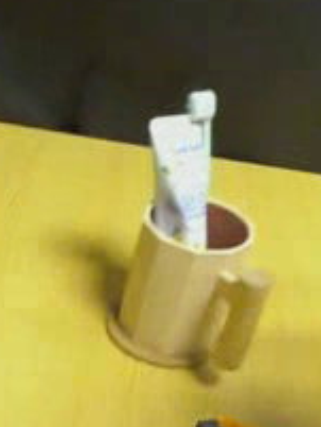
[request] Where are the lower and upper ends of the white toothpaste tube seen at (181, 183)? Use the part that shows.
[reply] (183, 250) and (178, 116)
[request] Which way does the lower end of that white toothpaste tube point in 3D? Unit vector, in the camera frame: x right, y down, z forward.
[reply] (0.04, 0.94, 0.34)
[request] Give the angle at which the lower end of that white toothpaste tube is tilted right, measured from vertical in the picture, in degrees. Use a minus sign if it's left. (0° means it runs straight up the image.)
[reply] 2
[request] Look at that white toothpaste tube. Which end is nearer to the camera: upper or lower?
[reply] the upper end
